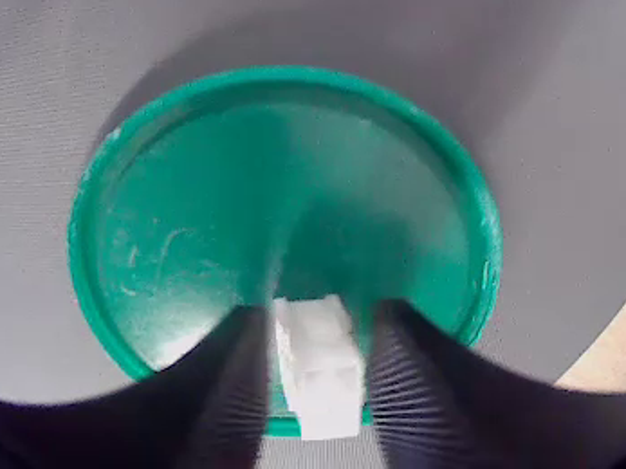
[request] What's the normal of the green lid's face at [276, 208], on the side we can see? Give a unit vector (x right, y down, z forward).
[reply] x=0.10, y=0.32, z=-0.94
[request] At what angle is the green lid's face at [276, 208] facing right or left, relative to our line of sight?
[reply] right by 2 degrees
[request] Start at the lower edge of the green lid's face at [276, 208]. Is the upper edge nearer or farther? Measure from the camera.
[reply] nearer
